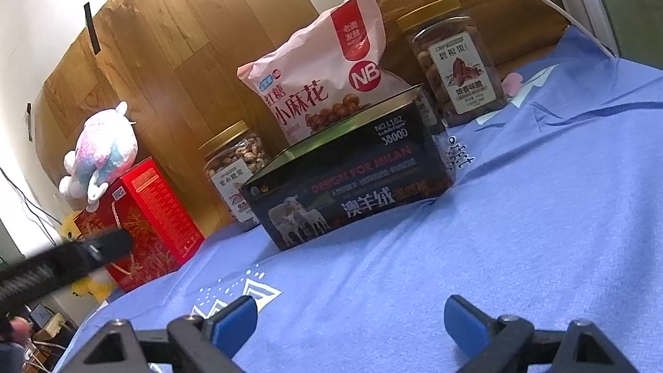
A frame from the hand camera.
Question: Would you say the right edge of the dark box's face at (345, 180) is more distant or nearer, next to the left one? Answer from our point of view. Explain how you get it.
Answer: Normal (right, down, forward): x=-0.31, y=0.42, z=-0.85
Result: Nearer

